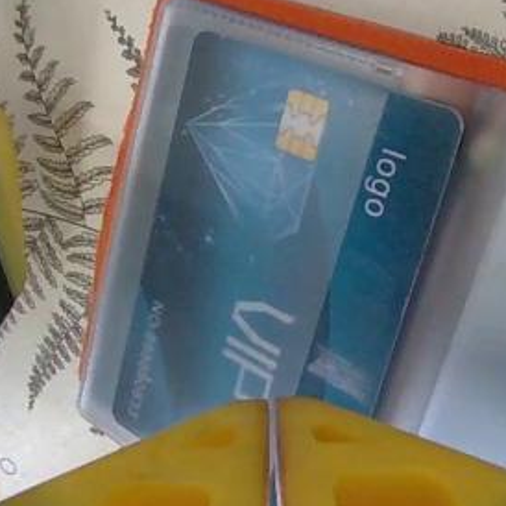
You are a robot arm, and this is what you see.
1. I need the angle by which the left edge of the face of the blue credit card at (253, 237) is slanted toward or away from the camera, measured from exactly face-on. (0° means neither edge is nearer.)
away by 34 degrees
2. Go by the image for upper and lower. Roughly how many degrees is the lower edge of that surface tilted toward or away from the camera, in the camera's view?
away by 10 degrees
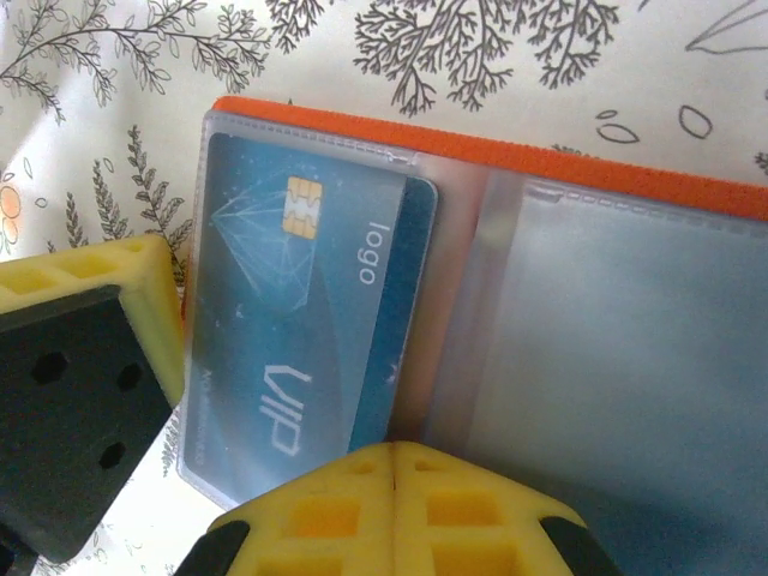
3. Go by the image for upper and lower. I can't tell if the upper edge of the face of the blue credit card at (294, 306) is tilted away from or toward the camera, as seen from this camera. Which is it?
toward
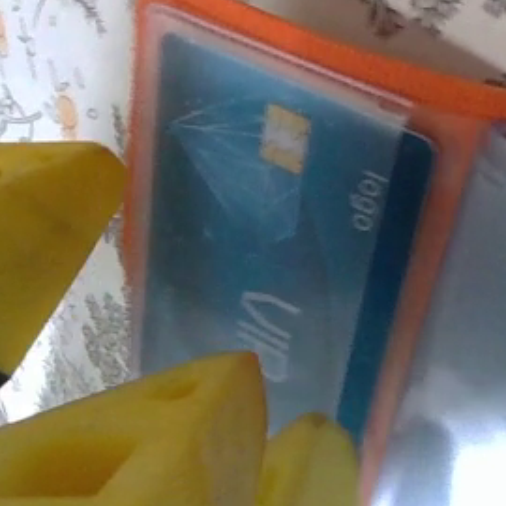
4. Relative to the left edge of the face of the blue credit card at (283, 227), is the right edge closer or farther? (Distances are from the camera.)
closer
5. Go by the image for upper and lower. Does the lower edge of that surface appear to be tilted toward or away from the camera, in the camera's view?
away
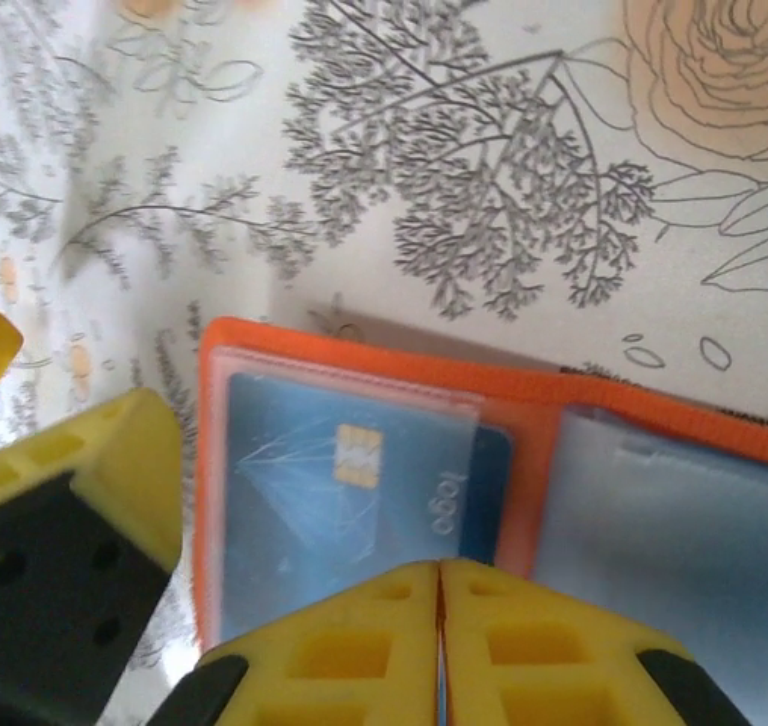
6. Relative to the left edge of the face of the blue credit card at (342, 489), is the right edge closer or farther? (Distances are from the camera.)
closer
